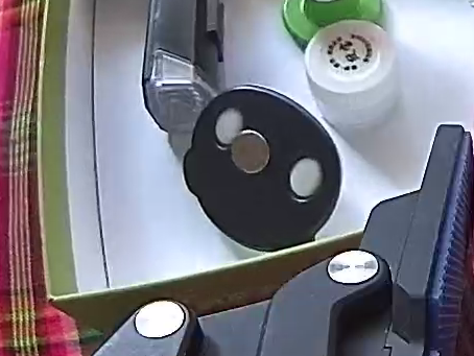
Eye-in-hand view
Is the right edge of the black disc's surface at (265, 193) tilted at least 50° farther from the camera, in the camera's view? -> Nope.
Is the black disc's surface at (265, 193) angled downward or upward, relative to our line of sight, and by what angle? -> 0°.
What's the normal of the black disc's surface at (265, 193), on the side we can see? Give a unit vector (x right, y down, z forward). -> x=-0.54, y=-0.03, z=-0.84
